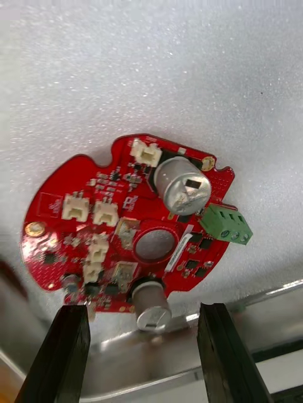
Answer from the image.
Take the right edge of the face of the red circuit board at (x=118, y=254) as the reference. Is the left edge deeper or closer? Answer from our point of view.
closer
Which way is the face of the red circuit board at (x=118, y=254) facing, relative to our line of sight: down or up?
down
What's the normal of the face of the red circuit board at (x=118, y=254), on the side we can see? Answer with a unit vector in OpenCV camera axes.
[0.24, 0.50, -0.83]
